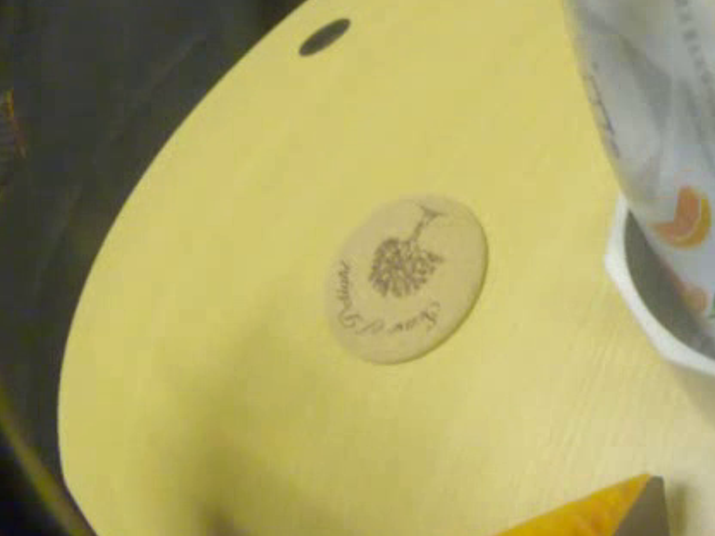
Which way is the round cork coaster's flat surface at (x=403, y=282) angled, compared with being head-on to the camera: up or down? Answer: Up
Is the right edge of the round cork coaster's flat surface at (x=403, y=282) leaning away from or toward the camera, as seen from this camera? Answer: Toward
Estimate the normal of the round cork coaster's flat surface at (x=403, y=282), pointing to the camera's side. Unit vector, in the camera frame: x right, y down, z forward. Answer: [-0.57, -0.48, -0.66]
